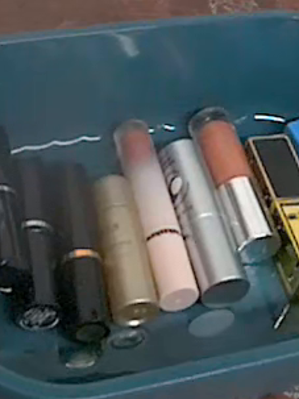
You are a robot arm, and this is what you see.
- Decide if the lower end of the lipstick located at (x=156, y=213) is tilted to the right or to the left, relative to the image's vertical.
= right
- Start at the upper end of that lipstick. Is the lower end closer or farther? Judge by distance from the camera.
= closer
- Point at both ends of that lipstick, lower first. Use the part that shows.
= (x=184, y=308) and (x=129, y=121)
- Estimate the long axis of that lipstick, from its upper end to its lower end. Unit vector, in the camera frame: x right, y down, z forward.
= x=0.25, y=0.80, z=-0.55
